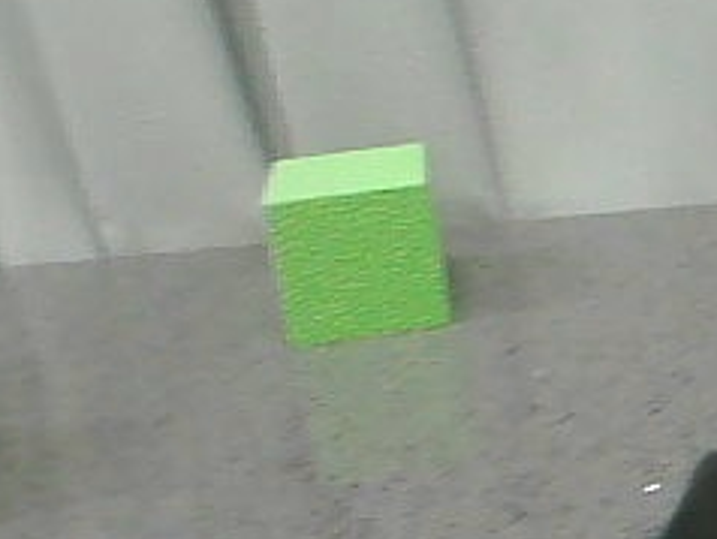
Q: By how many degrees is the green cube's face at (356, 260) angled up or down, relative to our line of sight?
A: Down by 21 degrees.
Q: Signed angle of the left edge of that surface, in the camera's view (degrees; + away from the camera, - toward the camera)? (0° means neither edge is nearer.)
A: 1
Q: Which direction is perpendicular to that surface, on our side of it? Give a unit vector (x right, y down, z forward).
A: (-0.02, 0.36, -0.93)
